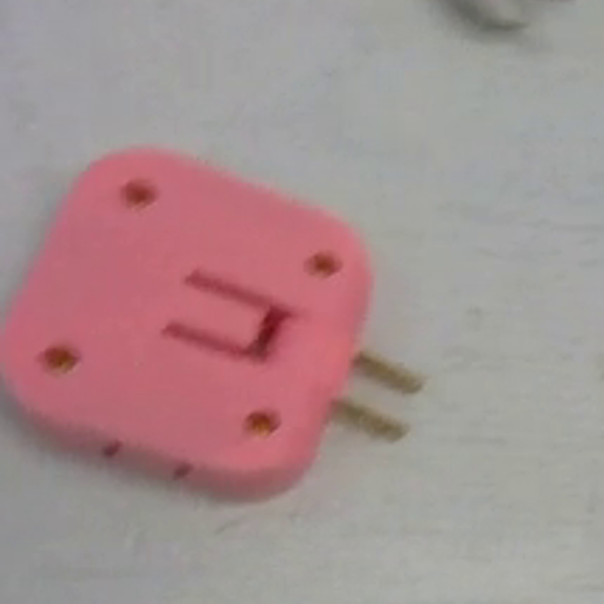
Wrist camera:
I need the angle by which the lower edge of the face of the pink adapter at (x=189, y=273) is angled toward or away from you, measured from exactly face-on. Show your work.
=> Normal (right, down, forward): x=0.09, y=-0.46, z=-0.88
Result: 28° toward
